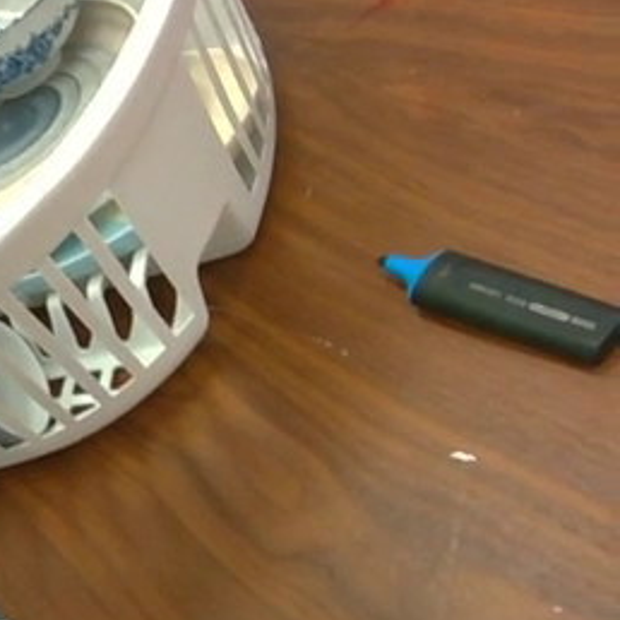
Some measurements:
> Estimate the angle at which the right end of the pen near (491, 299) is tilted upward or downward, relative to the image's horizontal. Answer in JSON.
{"direction": "down", "degrees": 19}
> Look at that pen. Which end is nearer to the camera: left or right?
Right.
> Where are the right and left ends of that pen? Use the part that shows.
(615, 342) and (379, 260)
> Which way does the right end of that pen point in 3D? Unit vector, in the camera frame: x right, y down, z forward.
x=0.76, y=0.36, z=-0.54
